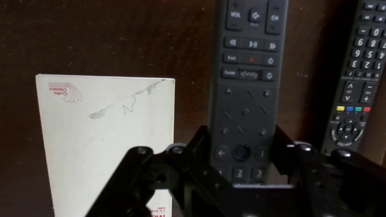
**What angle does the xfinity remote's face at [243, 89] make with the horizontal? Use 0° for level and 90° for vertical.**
9 deg

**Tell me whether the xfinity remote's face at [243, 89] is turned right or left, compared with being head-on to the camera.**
right

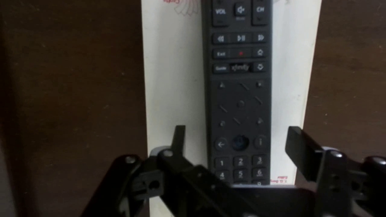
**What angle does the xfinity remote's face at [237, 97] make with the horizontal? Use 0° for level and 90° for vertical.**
3 deg

